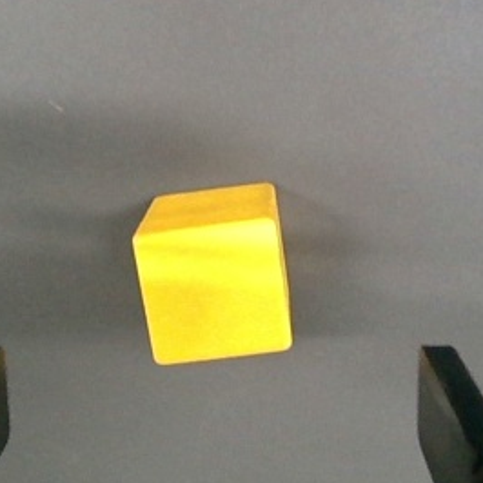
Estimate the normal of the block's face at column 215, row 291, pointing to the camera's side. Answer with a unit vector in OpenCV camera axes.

(0.01, 0.33, -0.94)

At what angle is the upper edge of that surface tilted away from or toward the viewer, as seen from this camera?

Toward the viewer by 23°

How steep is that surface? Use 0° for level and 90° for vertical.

2°

